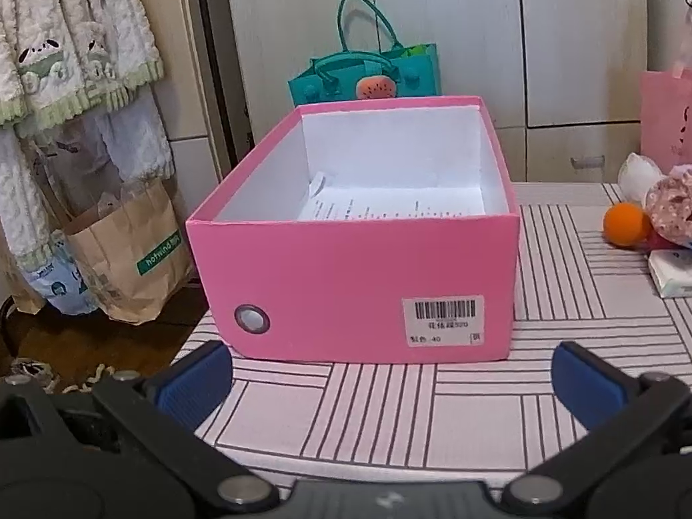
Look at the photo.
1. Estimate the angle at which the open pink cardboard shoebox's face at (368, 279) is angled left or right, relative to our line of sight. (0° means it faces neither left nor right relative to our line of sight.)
10° left
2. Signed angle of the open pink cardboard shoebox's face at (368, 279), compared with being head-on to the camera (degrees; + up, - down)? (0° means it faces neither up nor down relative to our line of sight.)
-35
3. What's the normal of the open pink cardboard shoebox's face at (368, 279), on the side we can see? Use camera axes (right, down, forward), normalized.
x=-0.18, y=0.53, z=-0.83
